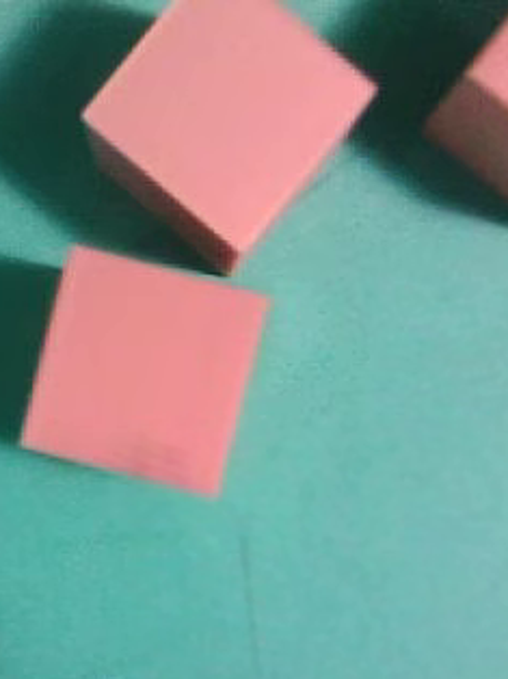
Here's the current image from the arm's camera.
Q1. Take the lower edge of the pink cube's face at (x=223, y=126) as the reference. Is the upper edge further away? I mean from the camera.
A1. yes

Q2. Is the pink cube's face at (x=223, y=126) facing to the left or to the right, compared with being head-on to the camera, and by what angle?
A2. to the right by 2°

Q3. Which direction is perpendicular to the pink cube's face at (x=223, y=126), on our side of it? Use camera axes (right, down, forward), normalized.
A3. [0.07, -0.10, -0.99]

